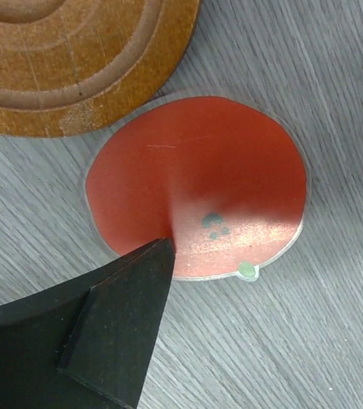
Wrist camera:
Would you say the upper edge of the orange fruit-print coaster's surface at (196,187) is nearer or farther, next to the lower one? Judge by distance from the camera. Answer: Nearer
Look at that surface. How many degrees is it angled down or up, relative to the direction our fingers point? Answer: Up by 25 degrees
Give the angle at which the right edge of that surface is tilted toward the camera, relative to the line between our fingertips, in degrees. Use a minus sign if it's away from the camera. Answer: -8
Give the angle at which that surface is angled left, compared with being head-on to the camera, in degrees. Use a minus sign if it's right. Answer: 5
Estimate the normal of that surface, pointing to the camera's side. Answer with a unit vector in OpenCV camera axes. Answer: (-0.11, 0.42, -0.90)
